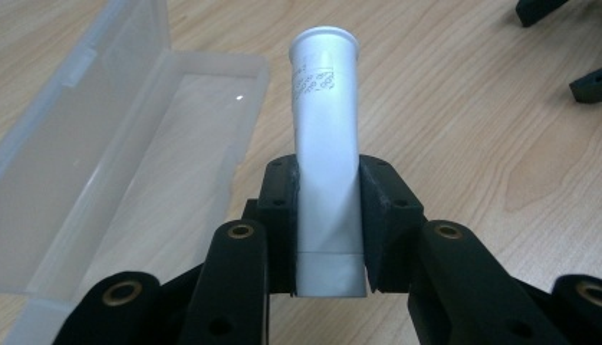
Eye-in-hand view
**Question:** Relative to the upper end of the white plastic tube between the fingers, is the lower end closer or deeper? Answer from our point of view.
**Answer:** Closer.

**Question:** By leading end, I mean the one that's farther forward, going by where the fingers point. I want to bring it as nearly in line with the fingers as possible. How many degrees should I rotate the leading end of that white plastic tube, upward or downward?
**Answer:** Turn it downward by 58°.

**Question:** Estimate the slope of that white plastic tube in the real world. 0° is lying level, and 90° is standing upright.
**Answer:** 13°.

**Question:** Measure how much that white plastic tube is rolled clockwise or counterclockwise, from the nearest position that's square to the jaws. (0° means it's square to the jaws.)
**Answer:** Clockwise by 2°.

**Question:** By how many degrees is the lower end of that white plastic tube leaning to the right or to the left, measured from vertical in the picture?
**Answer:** 0°.

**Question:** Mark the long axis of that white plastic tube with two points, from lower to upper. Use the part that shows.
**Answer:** 328,297 and 328,27

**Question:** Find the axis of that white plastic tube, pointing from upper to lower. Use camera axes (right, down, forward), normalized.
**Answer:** (-0.02, 0.97, -0.26)

